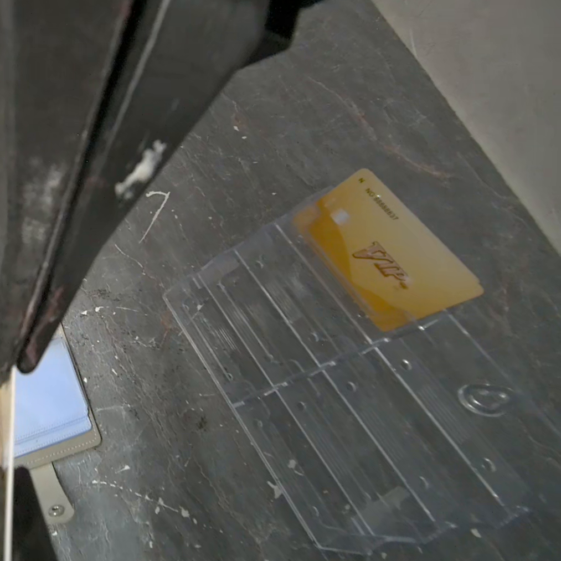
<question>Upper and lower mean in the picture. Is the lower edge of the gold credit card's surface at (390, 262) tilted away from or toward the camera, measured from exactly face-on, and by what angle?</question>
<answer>Toward the camera by 2 deg.</answer>
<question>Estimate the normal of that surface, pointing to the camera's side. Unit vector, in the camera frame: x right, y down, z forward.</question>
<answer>x=-0.18, y=0.00, z=-0.98</answer>
